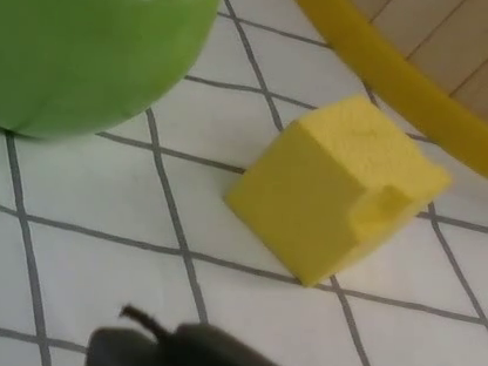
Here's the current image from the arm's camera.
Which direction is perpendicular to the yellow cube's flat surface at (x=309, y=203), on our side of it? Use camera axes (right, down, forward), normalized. (-0.51, 0.26, -0.82)
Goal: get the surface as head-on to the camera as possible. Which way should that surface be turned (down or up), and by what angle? turn it 18 degrees up
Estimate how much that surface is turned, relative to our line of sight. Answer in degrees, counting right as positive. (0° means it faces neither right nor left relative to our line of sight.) -29
